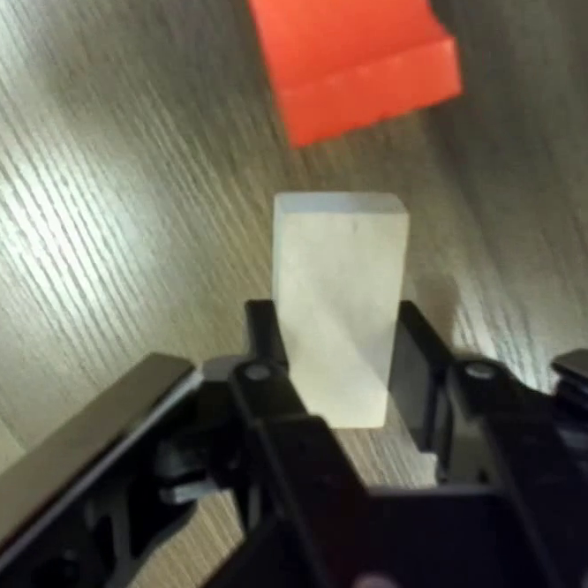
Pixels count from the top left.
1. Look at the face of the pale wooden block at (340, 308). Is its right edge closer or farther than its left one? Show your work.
Normal (right, down, forward): x=0.11, y=0.36, z=-0.93
Result: Farther.
